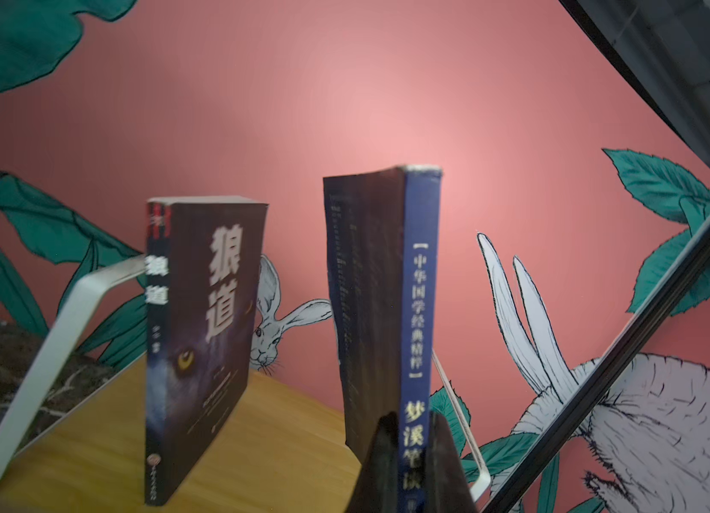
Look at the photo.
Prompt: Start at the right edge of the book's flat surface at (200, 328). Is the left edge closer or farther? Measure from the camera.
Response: closer

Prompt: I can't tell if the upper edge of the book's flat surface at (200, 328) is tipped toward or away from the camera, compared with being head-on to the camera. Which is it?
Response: toward the camera

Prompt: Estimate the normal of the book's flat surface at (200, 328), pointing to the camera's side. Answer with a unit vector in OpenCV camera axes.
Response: [0.99, 0.17, -0.05]

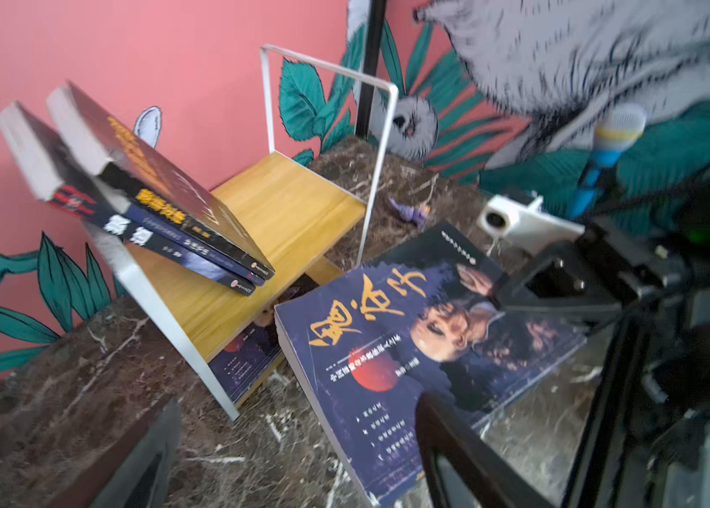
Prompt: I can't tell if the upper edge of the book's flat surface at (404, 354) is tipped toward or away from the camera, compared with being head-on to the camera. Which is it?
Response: away from the camera

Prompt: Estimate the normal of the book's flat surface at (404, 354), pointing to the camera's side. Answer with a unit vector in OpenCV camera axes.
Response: [0.06, -0.64, -0.77]

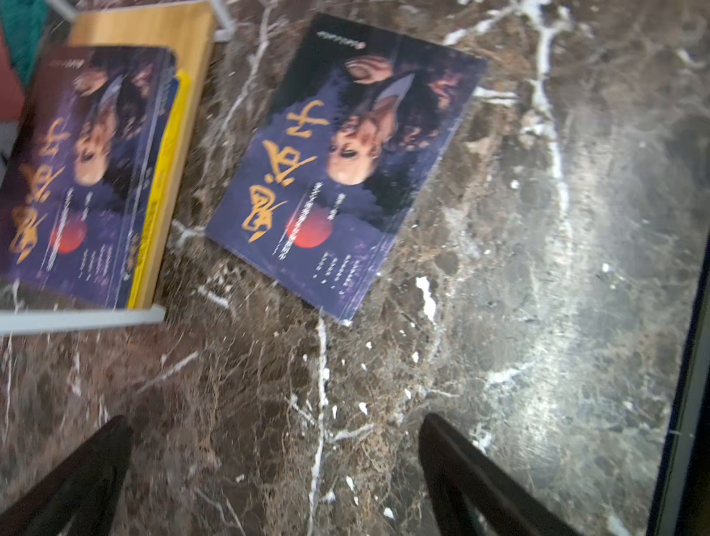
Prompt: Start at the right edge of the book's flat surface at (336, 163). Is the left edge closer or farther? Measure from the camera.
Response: farther

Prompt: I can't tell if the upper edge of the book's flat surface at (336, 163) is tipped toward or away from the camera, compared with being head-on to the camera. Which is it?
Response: away from the camera

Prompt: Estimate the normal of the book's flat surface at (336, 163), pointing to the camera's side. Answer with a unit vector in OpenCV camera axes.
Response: [-0.09, -0.08, -0.99]

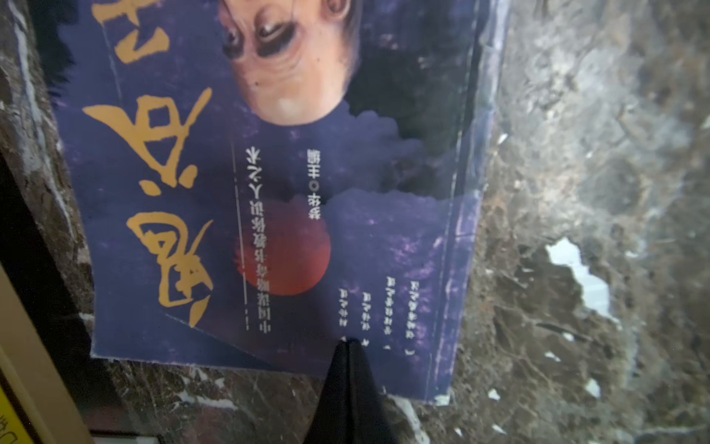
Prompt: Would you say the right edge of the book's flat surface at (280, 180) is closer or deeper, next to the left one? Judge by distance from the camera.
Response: closer

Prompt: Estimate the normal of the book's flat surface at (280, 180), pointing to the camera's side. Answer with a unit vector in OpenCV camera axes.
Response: [-0.17, 0.27, -0.95]

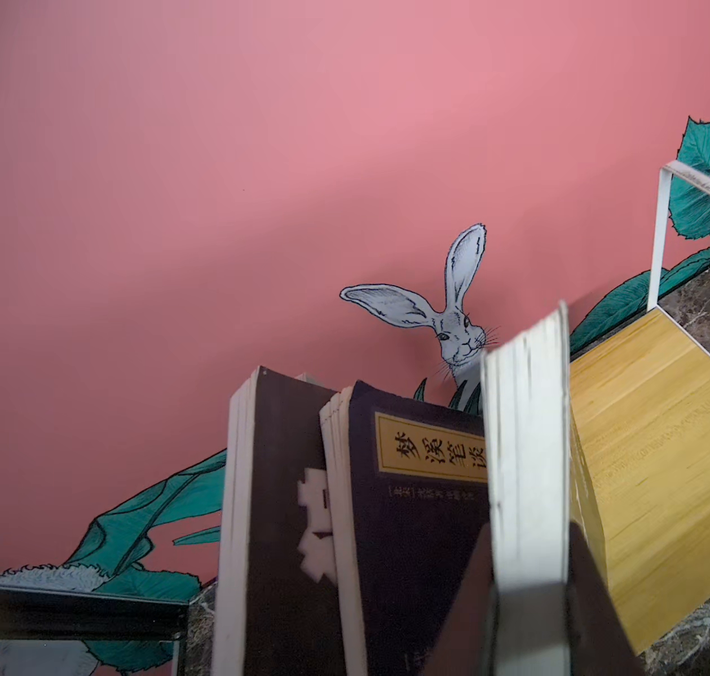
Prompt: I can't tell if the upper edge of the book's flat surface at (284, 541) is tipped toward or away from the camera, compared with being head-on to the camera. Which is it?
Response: away from the camera

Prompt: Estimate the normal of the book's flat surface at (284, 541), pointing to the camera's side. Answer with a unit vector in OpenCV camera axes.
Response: [0.56, -0.67, -0.48]

